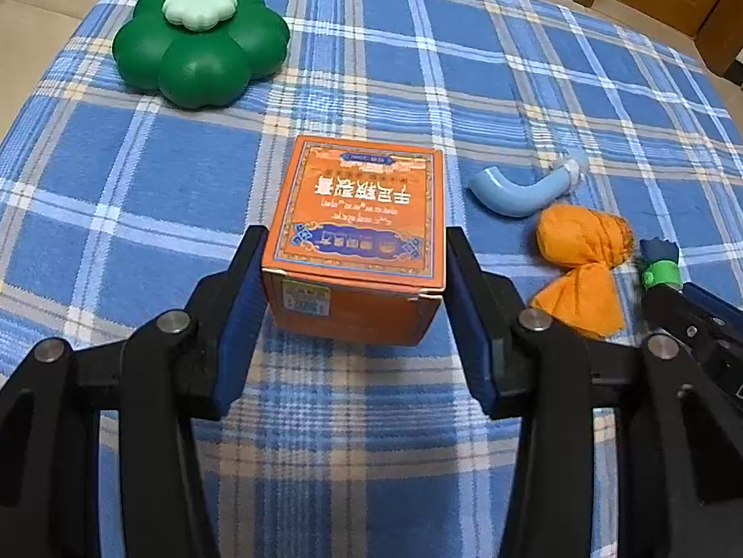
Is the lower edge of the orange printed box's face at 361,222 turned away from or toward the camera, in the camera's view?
toward the camera
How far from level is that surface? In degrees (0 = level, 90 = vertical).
10 deg
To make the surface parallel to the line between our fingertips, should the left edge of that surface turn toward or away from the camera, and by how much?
turn it away from the camera by 2 deg
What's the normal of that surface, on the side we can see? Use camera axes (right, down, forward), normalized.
[0.06, -0.39, -0.92]
